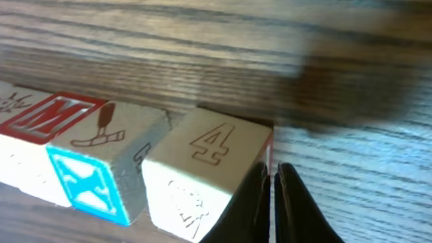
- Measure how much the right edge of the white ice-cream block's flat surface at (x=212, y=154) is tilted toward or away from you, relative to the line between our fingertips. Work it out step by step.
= Normal (right, down, forward): x=-0.08, y=-0.78, z=-0.62
Line between the fingertips: x=0.99, y=0.02, z=-0.17
Result: 1 degree away
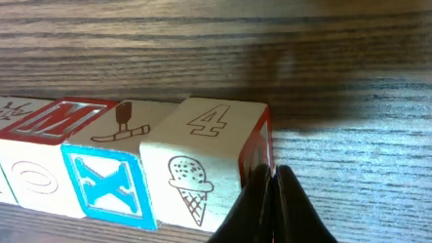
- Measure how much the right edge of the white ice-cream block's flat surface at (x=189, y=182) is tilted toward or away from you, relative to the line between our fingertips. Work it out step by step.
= Normal (right, down, forward): x=-0.41, y=0.48, z=-0.78
Line between the fingertips: x=0.98, y=0.02, z=-0.17
Result: 15 degrees toward
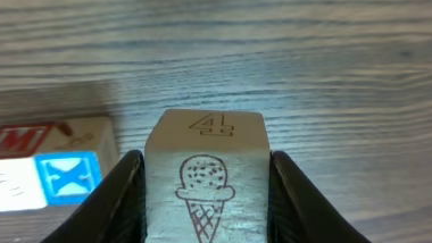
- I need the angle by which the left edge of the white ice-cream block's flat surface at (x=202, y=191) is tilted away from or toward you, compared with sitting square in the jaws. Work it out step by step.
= Normal (right, down, forward): x=-0.04, y=0.30, z=-0.95
Line between the fingertips: x=1.00, y=0.00, z=0.02
Result: 3 degrees away
